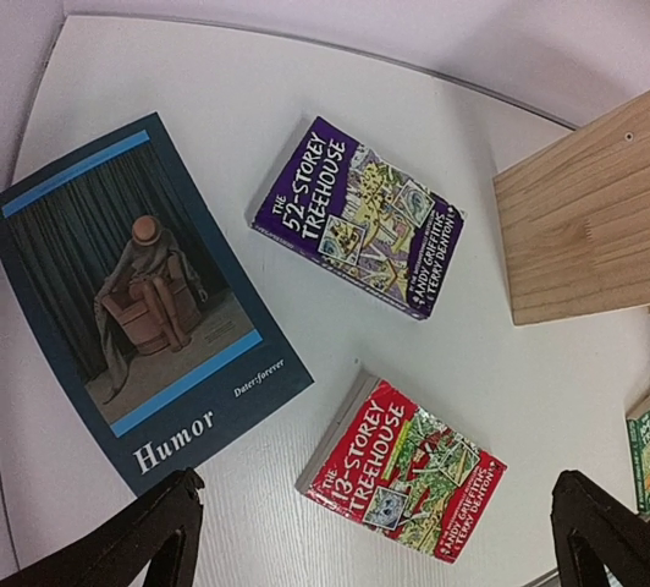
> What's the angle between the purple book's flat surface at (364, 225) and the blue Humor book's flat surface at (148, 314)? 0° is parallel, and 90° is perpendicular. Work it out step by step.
Normal (right, down, forward): [0.31, -0.14, -0.94]
Other normal: [0.33, -0.15, -0.93]
Result: 2°
